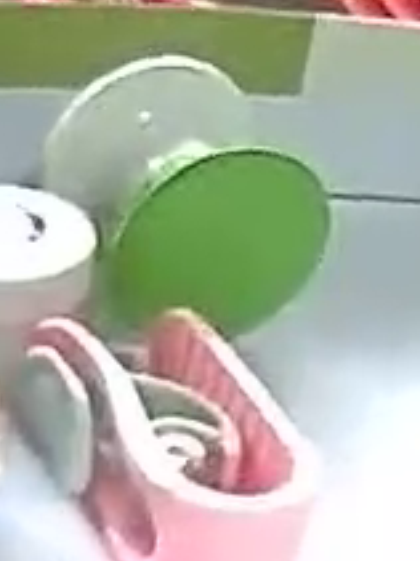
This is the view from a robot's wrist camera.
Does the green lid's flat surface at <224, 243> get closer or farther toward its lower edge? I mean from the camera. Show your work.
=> Normal (right, down, forward): x=0.39, y=0.52, z=-0.76
Result: farther
